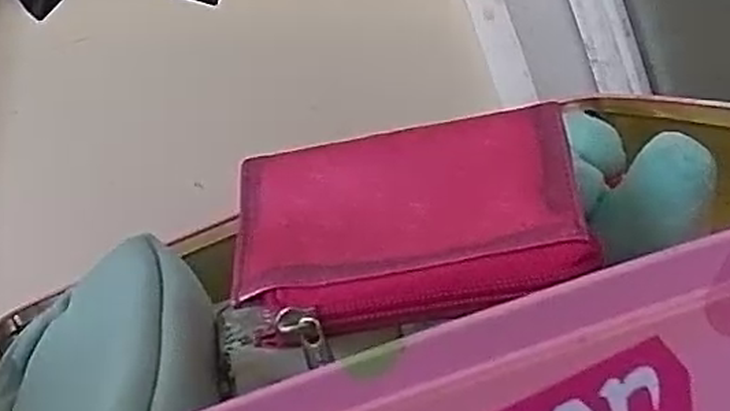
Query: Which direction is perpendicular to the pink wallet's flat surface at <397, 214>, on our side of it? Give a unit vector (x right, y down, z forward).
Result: [-0.25, -0.70, -0.67]
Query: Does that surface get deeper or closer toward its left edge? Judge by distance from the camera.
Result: Deeper
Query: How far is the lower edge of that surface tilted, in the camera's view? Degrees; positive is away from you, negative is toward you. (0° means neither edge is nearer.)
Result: -46
